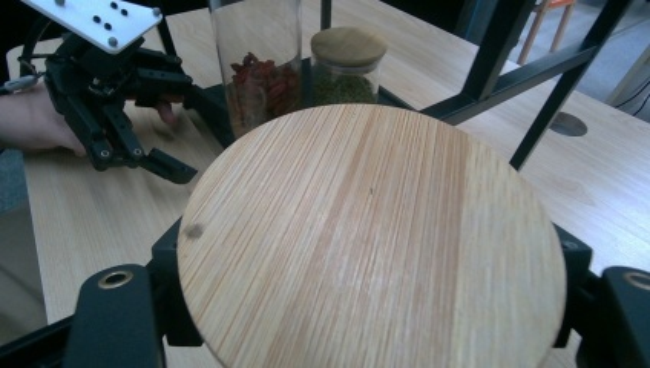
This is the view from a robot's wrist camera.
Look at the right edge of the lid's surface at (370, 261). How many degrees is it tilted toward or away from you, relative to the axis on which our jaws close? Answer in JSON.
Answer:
{"direction": "toward", "degrees": 2}
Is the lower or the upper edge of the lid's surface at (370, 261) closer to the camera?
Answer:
the lower edge
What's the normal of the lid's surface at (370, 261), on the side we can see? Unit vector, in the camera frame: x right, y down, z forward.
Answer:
x=-0.02, y=-0.65, z=-0.76
